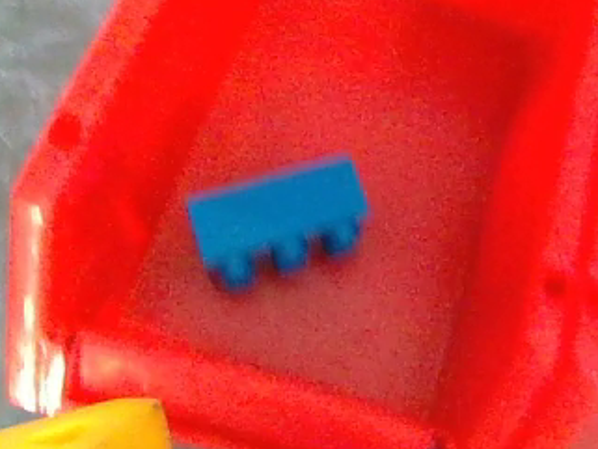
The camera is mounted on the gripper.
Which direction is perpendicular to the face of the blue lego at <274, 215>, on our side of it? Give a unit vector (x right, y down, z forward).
[0.01, -0.25, -0.97]

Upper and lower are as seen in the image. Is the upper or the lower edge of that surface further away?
Upper

